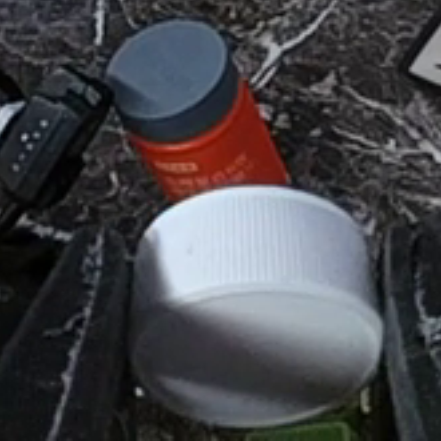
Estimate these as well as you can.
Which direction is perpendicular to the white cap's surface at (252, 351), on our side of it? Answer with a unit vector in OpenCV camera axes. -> [0.04, 0.65, -0.76]
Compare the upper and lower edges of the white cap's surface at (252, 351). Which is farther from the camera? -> the lower edge
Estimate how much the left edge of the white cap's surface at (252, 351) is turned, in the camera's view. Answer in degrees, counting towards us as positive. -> 6
